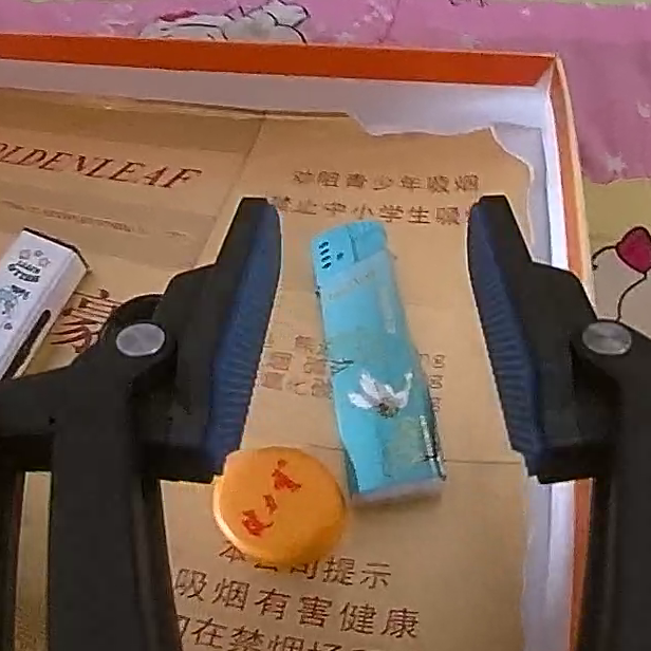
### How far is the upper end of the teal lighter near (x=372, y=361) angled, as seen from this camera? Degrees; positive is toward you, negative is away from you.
-28

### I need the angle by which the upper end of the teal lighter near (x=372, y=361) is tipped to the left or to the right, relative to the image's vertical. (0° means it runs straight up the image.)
to the left by 11°

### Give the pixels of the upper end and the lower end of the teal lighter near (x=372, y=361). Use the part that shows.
(x=347, y=223) and (x=400, y=498)

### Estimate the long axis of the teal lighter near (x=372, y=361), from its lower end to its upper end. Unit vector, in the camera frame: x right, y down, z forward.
(-0.11, -0.86, 0.51)

